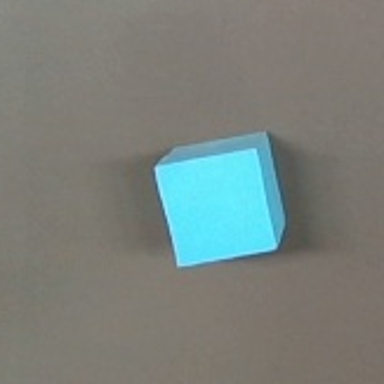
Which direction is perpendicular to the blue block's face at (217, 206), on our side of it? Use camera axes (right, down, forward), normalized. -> x=-0.18, y=0.22, z=-0.96
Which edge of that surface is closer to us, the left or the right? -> The right edge
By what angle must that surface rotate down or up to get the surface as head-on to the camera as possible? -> Turn it up by 14°
